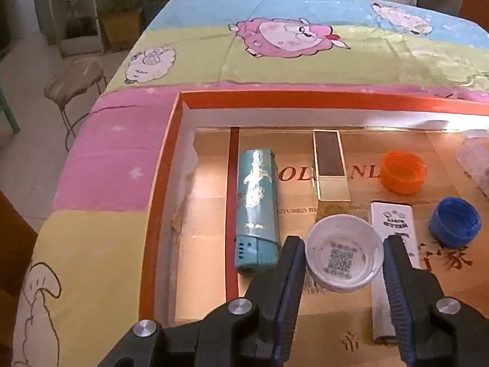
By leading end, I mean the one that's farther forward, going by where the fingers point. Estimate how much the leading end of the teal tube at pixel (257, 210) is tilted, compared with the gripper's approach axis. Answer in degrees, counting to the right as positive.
-11
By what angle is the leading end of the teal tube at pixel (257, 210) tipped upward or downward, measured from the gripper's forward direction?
29 degrees upward
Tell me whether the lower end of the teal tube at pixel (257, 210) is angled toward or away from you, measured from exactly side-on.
toward me
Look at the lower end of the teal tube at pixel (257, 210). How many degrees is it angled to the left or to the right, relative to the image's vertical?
0 degrees
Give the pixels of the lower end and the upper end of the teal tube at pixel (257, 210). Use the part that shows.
(258, 272) and (258, 148)
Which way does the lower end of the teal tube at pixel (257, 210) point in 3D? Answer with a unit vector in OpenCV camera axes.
x=-0.04, y=0.74, z=-0.67
